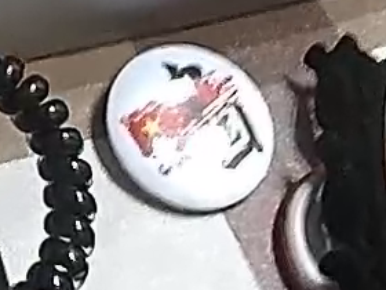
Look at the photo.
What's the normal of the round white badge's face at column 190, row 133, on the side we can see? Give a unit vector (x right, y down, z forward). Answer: x=0.37, y=-0.44, z=-0.82
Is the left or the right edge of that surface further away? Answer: Right.
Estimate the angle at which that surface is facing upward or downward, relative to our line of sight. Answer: 29 deg up.
